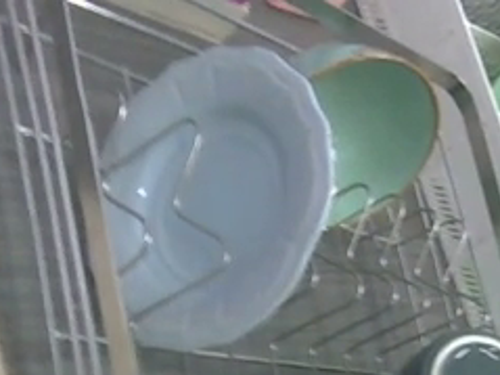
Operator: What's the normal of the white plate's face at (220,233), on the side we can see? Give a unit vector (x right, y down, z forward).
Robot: [-0.57, -0.37, -0.73]
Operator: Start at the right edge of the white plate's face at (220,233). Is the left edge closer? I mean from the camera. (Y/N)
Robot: N
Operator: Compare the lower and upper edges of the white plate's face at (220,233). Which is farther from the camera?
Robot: upper
